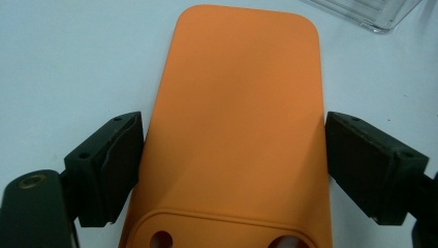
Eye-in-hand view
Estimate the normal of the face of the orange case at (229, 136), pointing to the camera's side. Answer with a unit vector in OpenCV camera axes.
x=0.01, y=-0.39, z=-0.92
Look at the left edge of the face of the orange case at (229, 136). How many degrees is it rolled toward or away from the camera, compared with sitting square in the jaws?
1 degree toward the camera.
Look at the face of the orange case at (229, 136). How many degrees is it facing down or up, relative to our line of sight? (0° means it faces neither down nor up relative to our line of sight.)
20 degrees up.
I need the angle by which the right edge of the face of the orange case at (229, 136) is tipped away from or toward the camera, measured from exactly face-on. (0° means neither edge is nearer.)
3 degrees away from the camera.
